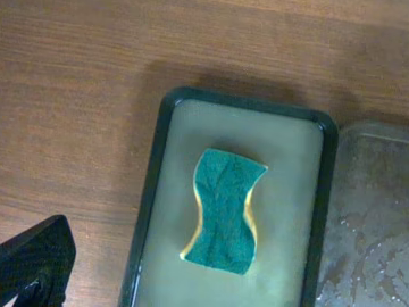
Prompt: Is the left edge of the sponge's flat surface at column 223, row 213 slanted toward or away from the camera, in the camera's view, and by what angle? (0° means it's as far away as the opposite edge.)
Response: 1 deg away

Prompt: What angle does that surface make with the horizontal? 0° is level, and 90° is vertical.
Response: 2 deg

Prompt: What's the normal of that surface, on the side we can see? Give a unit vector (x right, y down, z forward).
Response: x=-0.07, y=-0.04, z=-1.00

